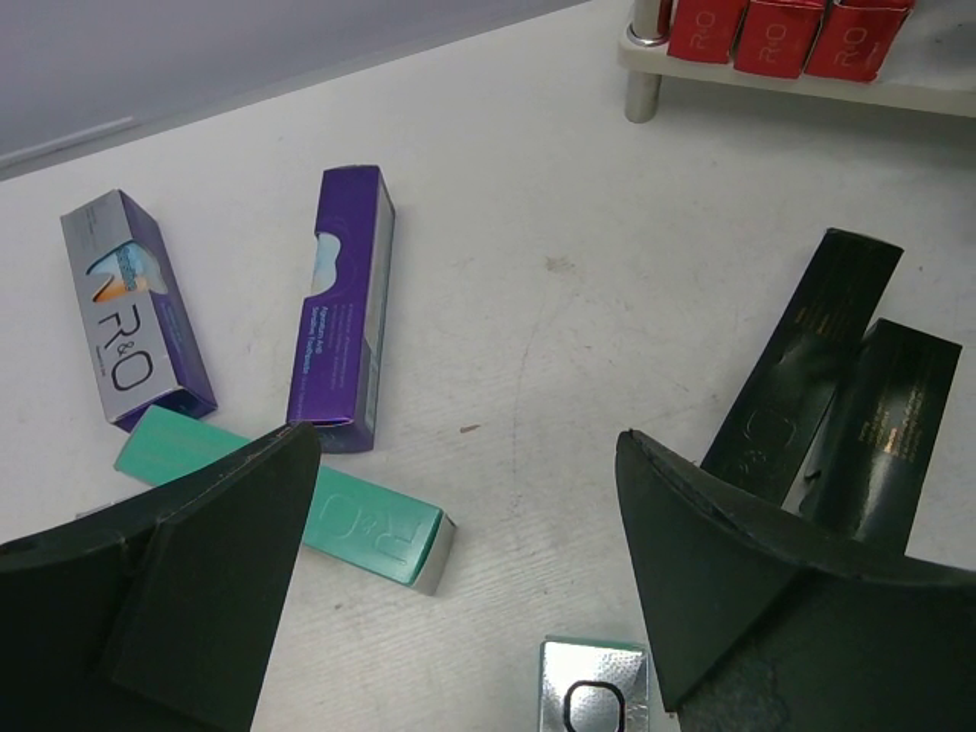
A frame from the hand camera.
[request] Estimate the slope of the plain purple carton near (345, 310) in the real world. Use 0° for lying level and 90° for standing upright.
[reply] 0 deg
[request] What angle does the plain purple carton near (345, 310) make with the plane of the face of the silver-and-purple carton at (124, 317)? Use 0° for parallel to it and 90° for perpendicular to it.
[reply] 0 deg
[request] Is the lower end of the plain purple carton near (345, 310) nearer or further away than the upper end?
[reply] nearer
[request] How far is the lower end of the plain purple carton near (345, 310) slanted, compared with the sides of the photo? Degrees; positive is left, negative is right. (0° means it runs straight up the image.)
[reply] 6
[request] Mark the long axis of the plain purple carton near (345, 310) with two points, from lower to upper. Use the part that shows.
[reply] (330, 452) and (362, 164)
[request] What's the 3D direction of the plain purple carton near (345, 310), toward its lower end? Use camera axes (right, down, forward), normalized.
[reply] x=0.01, y=0.89, z=-0.45
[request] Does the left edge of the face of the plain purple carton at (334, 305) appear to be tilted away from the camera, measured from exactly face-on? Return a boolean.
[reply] true
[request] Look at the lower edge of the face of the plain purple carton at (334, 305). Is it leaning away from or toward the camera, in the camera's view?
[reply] toward the camera
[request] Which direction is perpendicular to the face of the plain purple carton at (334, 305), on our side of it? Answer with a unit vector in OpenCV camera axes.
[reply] x=-0.08, y=-0.45, z=-0.89
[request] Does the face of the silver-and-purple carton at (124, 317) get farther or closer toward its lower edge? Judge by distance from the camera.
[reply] closer
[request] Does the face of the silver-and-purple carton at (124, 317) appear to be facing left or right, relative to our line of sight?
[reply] left
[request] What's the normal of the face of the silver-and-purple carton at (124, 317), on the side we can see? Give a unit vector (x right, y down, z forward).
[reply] x=-0.11, y=-0.44, z=-0.89
